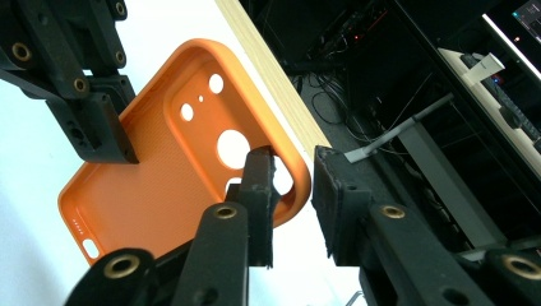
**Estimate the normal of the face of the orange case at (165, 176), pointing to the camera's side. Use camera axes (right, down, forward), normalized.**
(-0.37, 0.25, -0.90)

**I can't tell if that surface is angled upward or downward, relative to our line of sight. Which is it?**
down

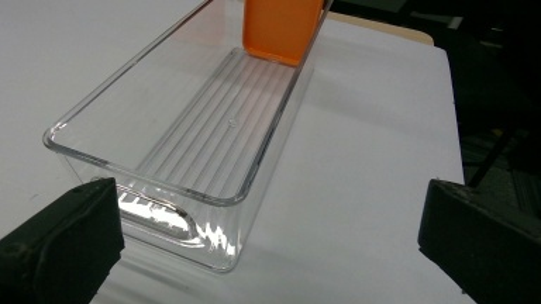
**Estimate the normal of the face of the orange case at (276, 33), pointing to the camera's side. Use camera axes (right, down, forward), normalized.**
(-0.29, 0.66, -0.69)

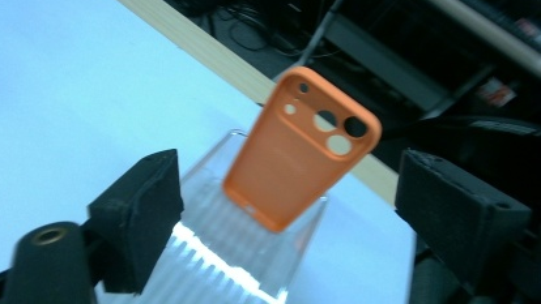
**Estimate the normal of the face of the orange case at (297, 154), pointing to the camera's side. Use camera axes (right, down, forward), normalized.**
(-0.44, 0.49, -0.75)

